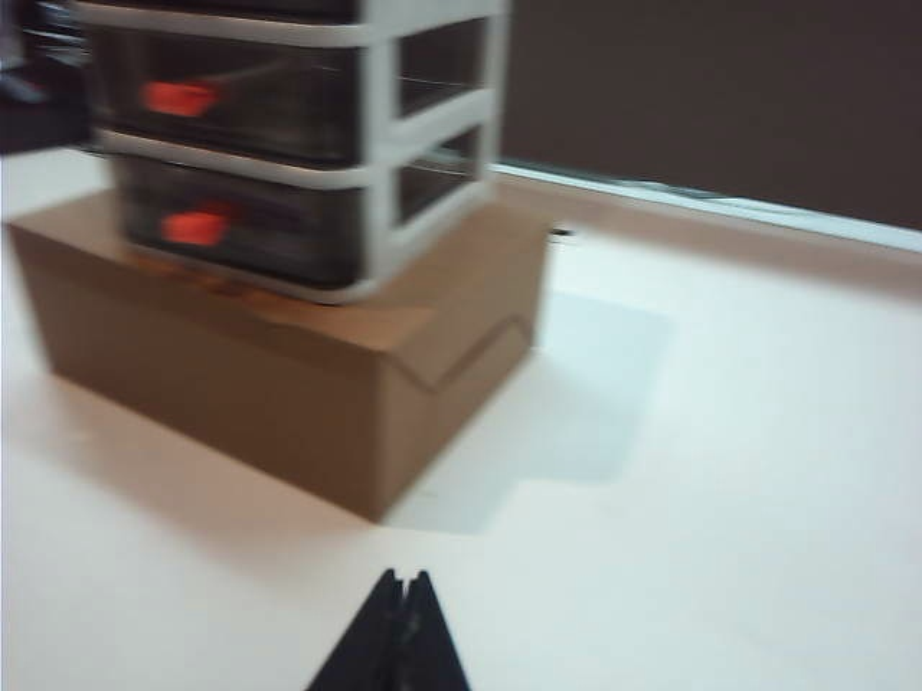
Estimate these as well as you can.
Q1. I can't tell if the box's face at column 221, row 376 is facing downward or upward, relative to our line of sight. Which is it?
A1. Down

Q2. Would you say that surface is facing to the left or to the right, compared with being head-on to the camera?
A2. Left

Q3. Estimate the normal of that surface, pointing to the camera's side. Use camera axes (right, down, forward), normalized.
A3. (-0.51, 0.41, -0.76)

